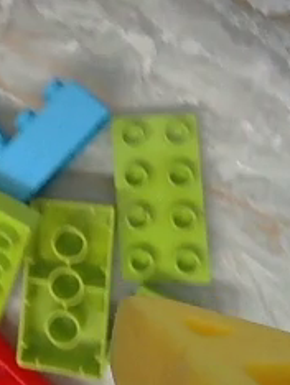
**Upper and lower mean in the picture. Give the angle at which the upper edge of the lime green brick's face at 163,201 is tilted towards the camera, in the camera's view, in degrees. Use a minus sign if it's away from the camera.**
0

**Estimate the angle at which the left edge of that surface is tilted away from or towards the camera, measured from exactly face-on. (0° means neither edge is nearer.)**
towards the camera by 1°

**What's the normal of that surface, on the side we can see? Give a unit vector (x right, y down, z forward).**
(0.00, -0.02, -1.00)

